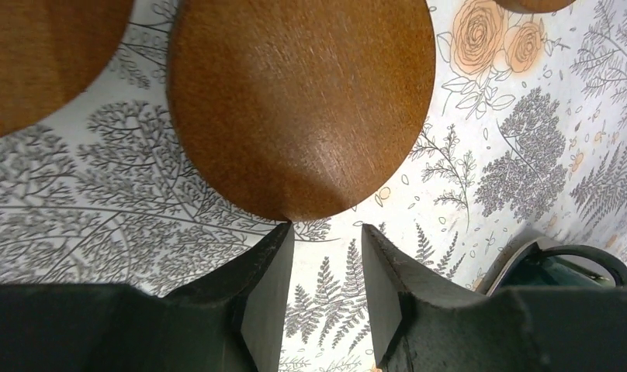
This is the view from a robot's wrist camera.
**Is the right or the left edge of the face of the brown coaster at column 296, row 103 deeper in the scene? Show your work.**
Normal (right, down, forward): x=0.42, y=0.41, z=-0.81
Result: The right edge.

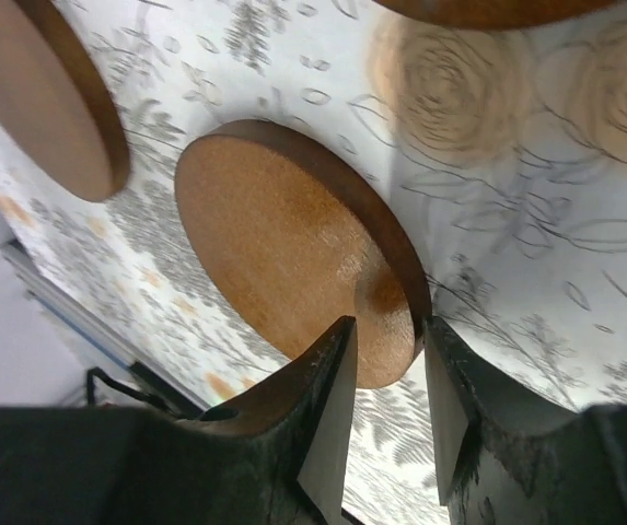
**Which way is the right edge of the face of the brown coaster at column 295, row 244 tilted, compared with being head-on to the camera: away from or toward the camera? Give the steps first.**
Normal (right, down, forward): x=-0.64, y=0.55, z=-0.53
Result: Toward the camera.

